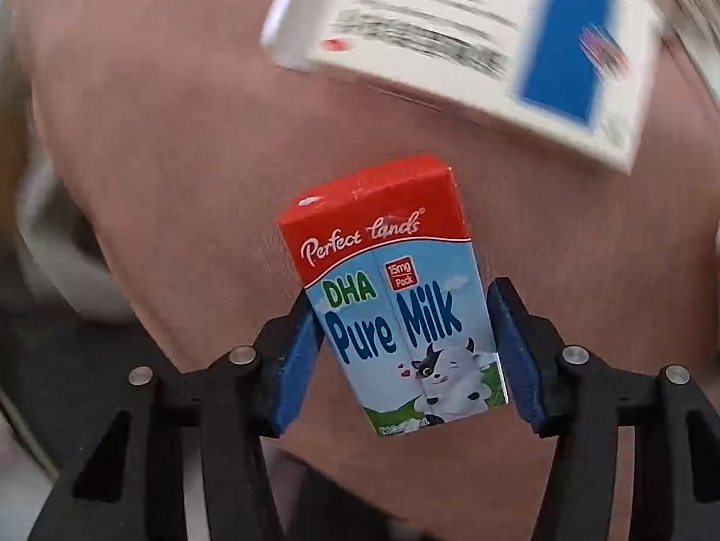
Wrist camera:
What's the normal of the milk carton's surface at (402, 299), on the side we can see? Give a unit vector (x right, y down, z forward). [-0.08, 0.35, -0.93]
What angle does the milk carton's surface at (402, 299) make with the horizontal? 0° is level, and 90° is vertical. 7°
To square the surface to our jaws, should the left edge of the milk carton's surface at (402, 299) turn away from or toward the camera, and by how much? turn it 2° away from the camera
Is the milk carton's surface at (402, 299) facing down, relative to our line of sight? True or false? true
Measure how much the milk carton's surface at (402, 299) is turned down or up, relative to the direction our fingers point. 8° up
